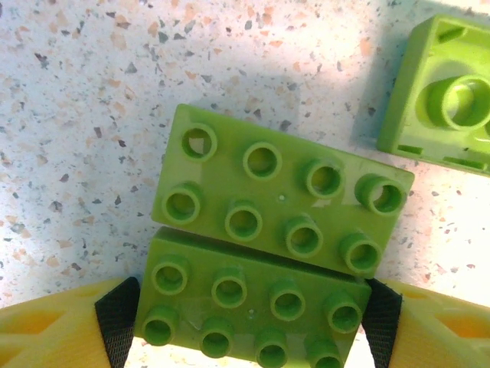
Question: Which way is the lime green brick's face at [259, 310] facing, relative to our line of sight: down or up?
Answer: Down.

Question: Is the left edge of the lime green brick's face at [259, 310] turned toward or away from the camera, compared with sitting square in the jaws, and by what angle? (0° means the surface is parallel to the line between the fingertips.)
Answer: 2 degrees toward.

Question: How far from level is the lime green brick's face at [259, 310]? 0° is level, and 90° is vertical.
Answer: 2 degrees.

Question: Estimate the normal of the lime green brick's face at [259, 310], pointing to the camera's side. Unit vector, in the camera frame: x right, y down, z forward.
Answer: x=0.01, y=0.23, z=-0.97

